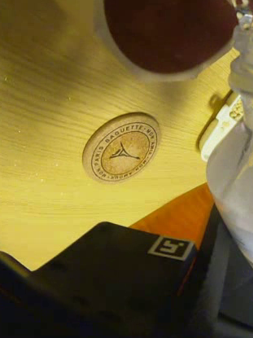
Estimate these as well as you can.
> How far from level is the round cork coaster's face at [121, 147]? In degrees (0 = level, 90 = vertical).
2°
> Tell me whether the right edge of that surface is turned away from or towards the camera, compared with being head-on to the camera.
away
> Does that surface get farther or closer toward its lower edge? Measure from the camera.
farther
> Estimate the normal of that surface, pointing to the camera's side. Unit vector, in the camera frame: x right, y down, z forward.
[0.59, 0.55, -0.59]
